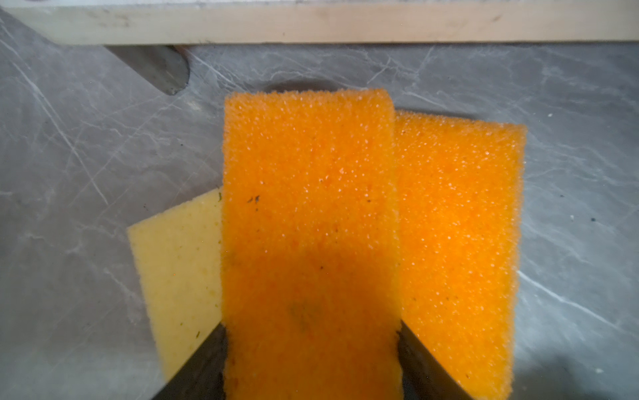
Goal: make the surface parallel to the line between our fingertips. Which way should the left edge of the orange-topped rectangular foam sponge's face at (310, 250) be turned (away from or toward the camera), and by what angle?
turn it toward the camera by 3 deg
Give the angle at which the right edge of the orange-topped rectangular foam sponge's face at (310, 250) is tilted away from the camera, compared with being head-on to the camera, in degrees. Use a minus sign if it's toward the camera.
-2
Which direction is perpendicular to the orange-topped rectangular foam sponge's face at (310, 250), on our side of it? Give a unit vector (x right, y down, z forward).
[0.00, -0.09, -1.00]
